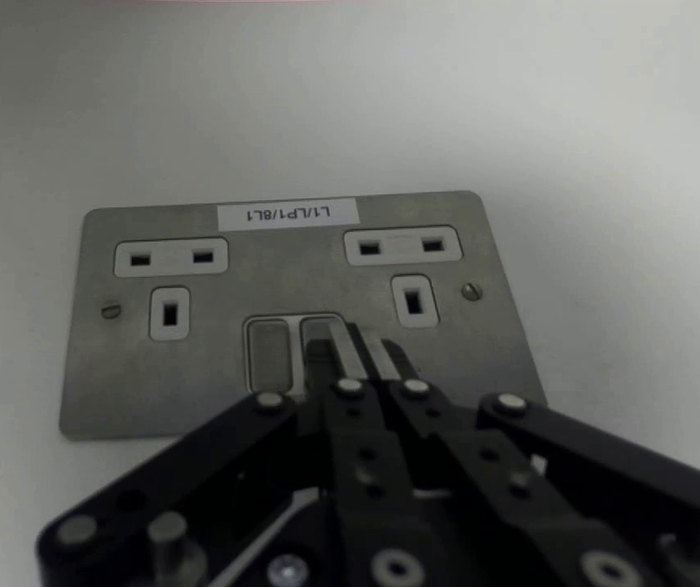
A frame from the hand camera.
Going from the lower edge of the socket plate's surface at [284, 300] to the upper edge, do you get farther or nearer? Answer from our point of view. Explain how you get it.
Normal (right, down, forward): (0.14, -0.49, -0.86)
Result: farther
